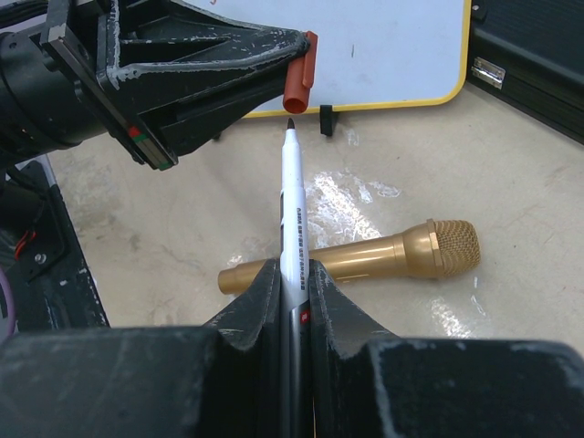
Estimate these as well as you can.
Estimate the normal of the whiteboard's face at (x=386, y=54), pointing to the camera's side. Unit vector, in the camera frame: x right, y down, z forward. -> (-0.34, 0.48, -0.81)
